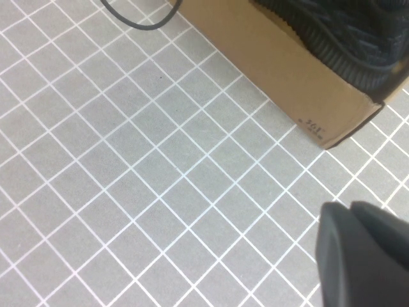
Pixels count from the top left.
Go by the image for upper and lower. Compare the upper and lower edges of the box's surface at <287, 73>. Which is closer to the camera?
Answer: Upper
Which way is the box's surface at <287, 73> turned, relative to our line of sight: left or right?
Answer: Left
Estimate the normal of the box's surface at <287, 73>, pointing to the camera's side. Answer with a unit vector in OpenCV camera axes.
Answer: x=-0.71, y=0.63, z=-0.32
